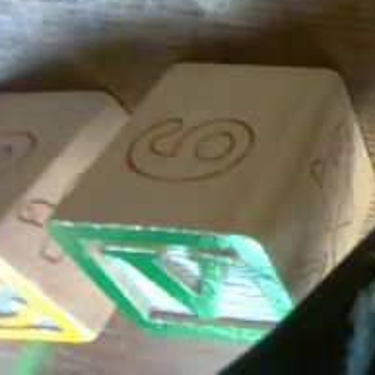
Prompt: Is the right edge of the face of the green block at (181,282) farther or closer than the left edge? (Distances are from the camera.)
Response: closer

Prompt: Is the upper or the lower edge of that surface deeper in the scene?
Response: the lower edge

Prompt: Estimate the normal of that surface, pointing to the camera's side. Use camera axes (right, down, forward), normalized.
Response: [-0.42, 0.76, -0.50]

